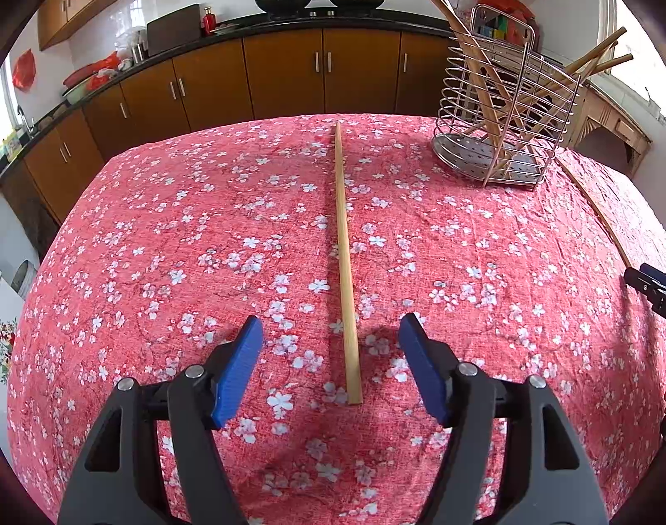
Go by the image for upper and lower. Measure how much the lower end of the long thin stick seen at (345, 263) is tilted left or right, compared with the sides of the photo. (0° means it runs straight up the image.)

4° right

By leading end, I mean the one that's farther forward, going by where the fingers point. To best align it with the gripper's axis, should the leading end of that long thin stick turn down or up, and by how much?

turn it 37° down

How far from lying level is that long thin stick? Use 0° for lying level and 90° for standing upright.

0°

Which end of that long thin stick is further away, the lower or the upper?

upper

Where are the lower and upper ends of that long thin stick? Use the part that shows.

(353, 404) and (335, 122)

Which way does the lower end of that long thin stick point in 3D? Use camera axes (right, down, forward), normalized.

(0.02, 0.81, -0.58)

